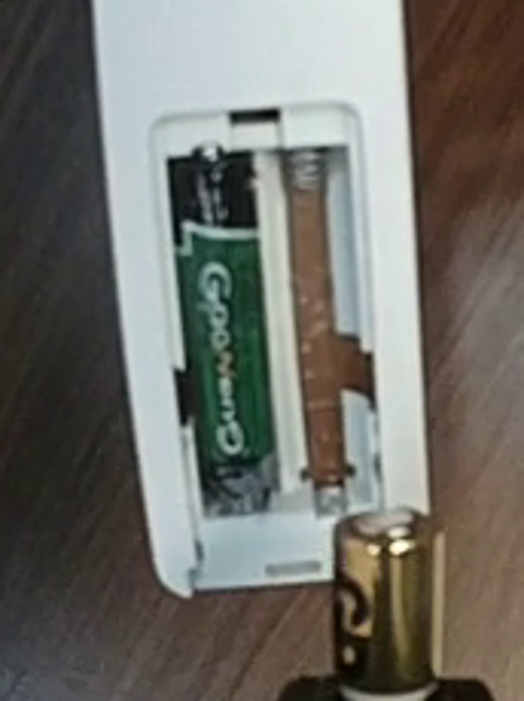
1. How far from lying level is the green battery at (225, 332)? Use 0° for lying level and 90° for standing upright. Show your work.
Ends: lower (241, 513); upper (213, 150)
Axis, upper to lower (right, down, forward): x=0.07, y=0.96, z=0.27
Up: x=-0.14, y=-0.05, z=-0.99
Result: 18 degrees
